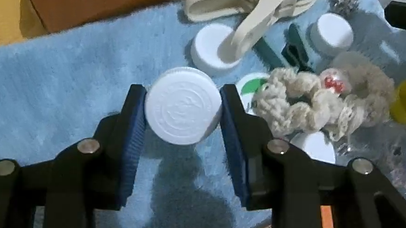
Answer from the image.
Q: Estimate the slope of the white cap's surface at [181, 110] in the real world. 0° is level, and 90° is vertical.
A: 29 degrees
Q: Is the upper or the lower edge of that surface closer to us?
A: The upper edge
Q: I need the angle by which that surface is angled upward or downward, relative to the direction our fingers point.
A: 24 degrees upward
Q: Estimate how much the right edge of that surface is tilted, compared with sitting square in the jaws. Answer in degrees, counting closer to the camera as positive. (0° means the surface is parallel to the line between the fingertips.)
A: 1
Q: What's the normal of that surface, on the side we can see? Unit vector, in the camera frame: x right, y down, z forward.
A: [0.07, 0.18, -0.98]
